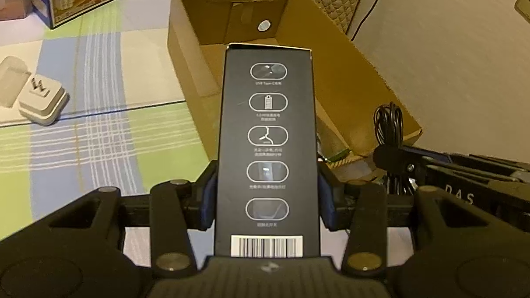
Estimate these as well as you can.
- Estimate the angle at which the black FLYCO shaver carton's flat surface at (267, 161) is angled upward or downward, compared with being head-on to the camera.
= Up by 16°.
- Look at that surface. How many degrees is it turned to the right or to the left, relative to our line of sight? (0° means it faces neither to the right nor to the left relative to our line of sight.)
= Right by 4°.
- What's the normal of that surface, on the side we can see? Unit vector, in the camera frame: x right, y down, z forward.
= (0.06, -0.30, -0.95)
